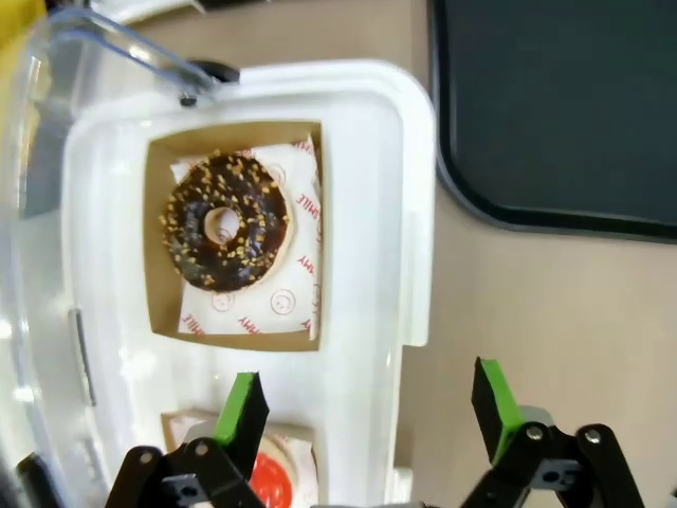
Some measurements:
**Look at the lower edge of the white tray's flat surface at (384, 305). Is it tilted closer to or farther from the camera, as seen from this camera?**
Farther from the camera.

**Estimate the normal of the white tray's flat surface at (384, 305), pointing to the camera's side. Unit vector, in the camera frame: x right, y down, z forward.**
(-0.18, 0.10, -0.98)

